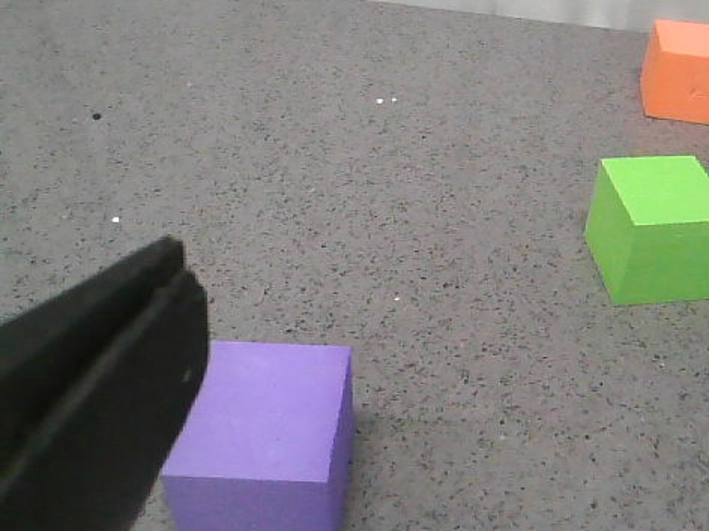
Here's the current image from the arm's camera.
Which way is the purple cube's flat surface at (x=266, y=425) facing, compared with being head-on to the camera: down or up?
up

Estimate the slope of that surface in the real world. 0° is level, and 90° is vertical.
0°

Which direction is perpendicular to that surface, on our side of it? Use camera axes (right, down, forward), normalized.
(-0.02, -0.71, -0.71)

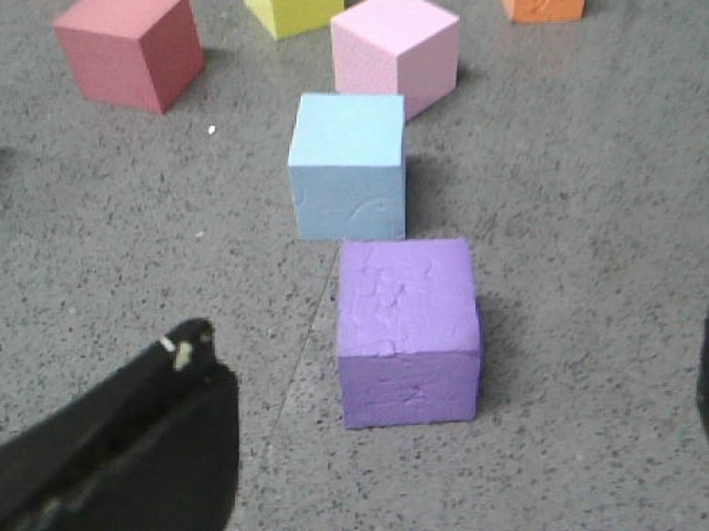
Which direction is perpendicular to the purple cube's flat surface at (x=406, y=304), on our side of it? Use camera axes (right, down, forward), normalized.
(-0.04, -0.64, -0.77)

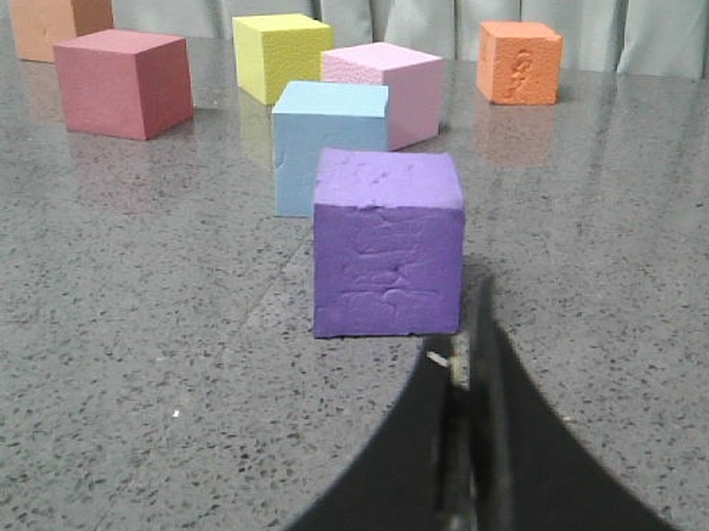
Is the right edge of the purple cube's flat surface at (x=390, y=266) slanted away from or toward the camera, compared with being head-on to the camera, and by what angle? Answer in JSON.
{"direction": "away", "degrees": 3}

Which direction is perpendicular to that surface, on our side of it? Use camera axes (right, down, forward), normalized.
(0.00, 0.48, -0.88)

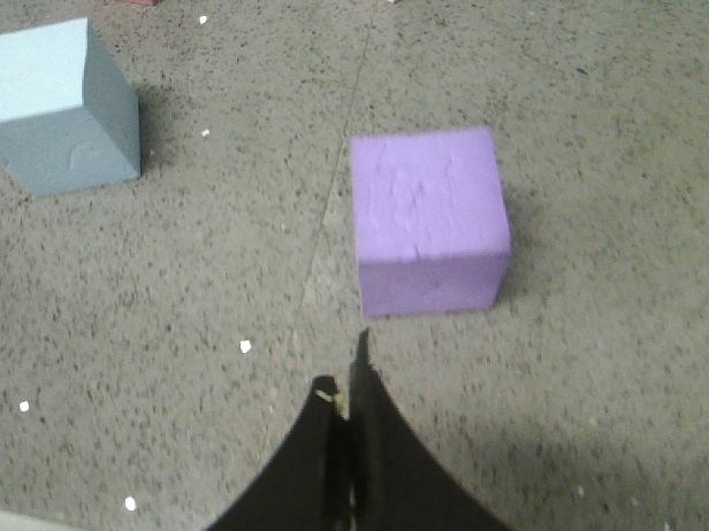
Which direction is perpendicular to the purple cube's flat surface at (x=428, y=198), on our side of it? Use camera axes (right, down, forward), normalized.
(-0.04, -0.44, -0.90)

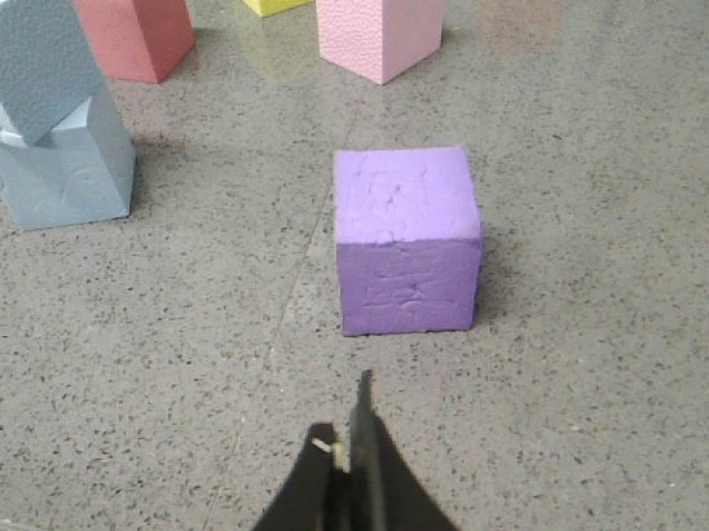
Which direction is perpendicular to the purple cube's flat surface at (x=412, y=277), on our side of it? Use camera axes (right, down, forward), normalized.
(0.04, 0.71, -0.71)

